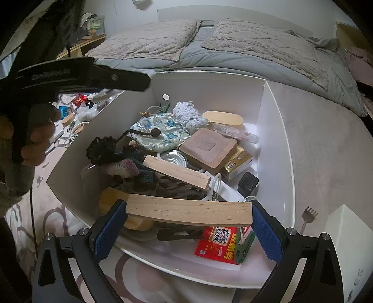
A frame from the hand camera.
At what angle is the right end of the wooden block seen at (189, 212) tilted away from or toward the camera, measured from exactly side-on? Toward the camera by 5°
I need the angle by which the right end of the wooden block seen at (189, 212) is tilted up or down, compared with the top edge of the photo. Down by 6°
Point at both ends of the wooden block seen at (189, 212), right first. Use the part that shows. (252, 215) and (127, 202)
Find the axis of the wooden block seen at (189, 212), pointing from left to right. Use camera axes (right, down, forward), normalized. (0.99, 0.07, -0.13)
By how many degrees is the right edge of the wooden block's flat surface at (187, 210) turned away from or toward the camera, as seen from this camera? Toward the camera by 3°
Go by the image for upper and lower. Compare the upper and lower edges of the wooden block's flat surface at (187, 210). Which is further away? The upper edge
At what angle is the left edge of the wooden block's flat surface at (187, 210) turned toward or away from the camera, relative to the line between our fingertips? Away from the camera by 3°
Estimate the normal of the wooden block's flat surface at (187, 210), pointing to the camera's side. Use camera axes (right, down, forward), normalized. (-0.06, -0.57, -0.82)
